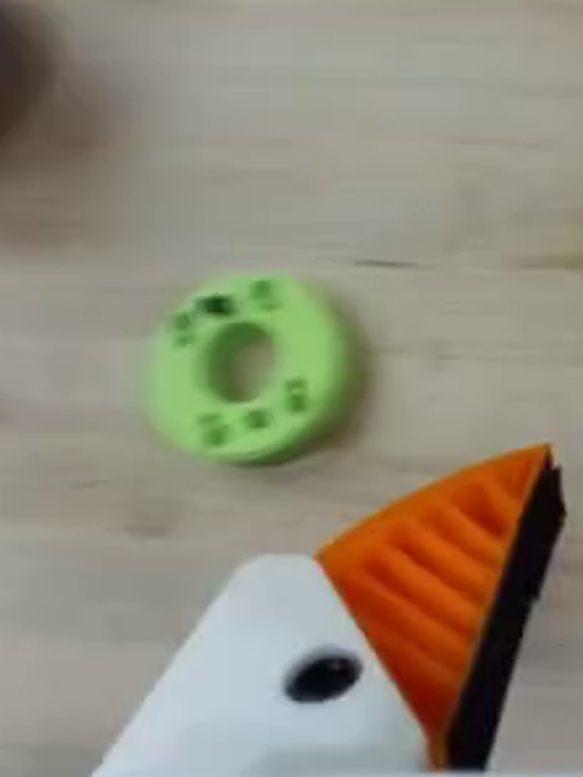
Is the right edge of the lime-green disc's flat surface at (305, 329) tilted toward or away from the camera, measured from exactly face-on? Toward.
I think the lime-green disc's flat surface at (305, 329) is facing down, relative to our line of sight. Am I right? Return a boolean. False
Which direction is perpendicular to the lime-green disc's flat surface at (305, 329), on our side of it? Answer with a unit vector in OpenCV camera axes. (-0.50, -0.25, -0.83)
